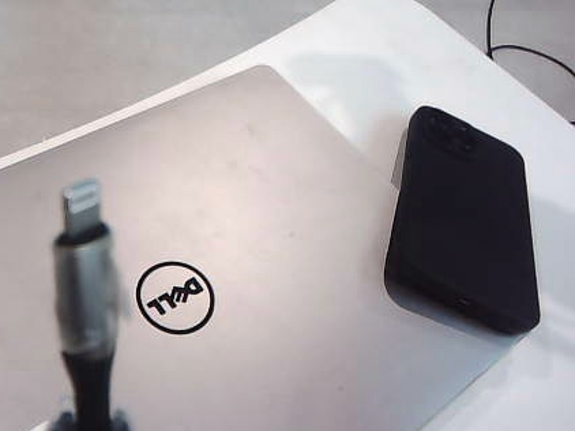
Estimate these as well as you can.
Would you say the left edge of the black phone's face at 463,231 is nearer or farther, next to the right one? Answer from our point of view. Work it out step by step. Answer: Normal (right, down, forward): [0.43, -0.62, -0.65]
Result: Nearer
